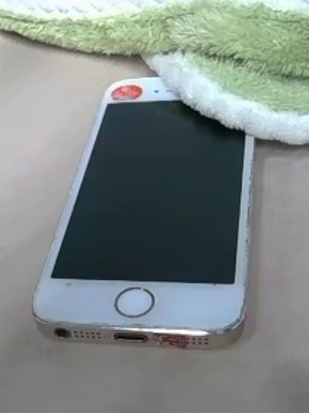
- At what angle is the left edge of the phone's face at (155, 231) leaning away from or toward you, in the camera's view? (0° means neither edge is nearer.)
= 7° away from me.
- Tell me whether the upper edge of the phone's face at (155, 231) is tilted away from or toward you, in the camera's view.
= Away from me.
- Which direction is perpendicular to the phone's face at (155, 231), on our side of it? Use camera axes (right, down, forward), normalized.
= [-0.08, -0.77, -0.64]
